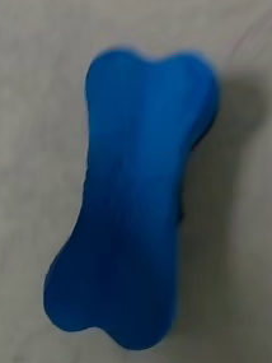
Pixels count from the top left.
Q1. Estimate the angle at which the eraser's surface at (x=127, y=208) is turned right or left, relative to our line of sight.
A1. 19° left

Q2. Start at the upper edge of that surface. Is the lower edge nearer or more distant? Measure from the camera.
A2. nearer

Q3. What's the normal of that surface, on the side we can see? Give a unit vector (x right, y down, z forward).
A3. [-0.31, -0.20, -0.93]

